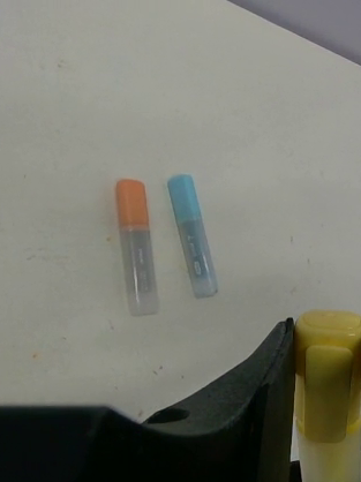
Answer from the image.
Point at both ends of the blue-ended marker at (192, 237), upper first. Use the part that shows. (177, 175) and (208, 296)
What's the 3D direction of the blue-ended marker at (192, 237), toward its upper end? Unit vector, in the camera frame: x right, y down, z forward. (-0.22, -0.97, 0.13)
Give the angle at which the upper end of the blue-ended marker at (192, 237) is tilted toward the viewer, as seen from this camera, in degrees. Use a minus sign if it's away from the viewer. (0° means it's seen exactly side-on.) -8
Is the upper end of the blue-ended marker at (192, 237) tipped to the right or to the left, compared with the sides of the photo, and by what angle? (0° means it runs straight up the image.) to the left by 14 degrees
